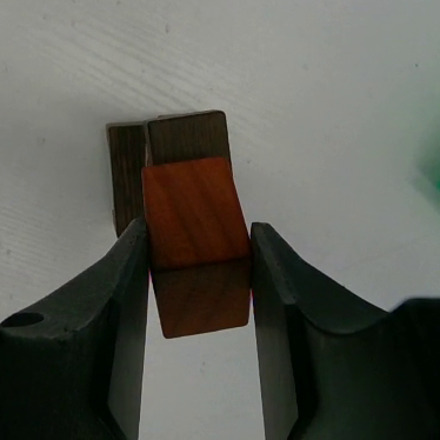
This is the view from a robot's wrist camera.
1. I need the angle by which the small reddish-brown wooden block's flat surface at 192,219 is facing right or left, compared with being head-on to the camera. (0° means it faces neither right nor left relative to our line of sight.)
right by 1°
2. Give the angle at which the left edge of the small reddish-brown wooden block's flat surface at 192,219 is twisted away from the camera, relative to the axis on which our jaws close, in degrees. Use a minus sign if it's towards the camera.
-3
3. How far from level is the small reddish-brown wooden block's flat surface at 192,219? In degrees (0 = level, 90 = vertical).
40°
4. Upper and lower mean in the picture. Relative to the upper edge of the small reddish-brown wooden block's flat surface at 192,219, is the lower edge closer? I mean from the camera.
yes
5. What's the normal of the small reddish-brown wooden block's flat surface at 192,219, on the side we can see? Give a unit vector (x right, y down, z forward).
(0.07, -0.42, -0.91)
